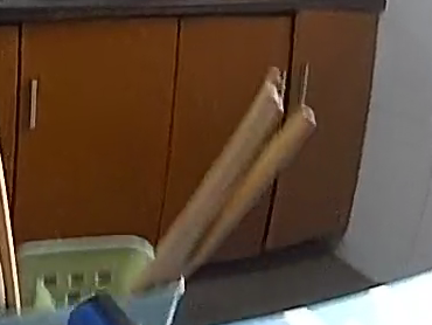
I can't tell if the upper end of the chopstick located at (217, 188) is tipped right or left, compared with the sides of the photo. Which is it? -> Right.
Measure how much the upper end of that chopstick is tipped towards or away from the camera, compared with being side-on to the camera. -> Towards by 24 degrees.
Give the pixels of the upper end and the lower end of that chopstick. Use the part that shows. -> (285, 74) and (140, 297)
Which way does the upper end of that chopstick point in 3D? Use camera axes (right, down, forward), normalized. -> (0.52, -0.77, -0.37)
